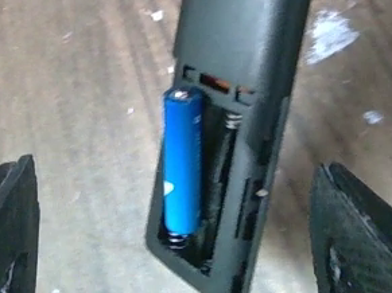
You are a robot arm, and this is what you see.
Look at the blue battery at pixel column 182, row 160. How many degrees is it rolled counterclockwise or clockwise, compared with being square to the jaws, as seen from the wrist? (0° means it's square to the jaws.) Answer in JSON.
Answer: {"direction": "CW", "degrees": 1}
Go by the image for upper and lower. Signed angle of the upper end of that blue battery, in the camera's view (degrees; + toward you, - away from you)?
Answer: 31
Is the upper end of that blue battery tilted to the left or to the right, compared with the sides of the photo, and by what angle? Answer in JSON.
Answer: {"direction": "none", "degrees": 0}
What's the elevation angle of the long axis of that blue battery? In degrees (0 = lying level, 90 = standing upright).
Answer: 32 deg
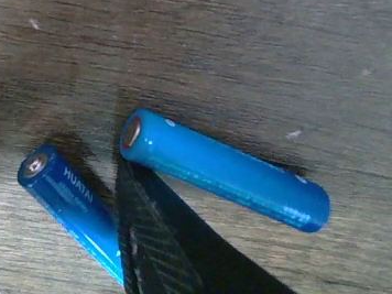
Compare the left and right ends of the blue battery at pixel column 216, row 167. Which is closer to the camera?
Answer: left
